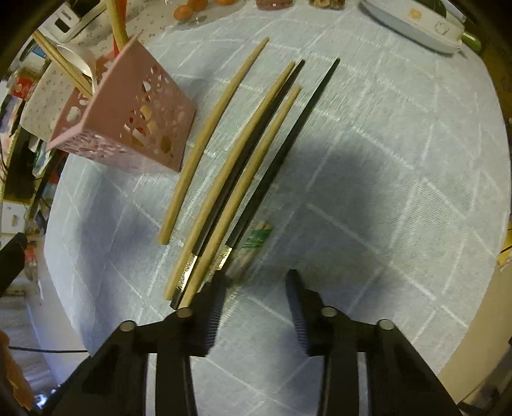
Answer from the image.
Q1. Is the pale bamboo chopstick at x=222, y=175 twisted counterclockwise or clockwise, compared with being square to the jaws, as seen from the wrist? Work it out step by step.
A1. Ends: upper x=293, y=61; lower x=167, y=299
Axis, lower to upper (right, down, forward): (0.45, -0.89, 0.06)
Fingers: (0.00, -0.17, 0.99)
Result: CW.

